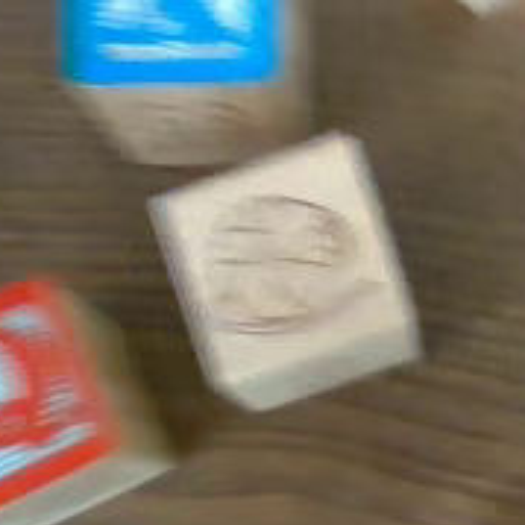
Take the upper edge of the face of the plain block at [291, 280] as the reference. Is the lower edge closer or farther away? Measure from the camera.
closer
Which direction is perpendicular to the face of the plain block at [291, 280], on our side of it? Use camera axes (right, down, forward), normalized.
(-0.17, -0.22, -0.96)
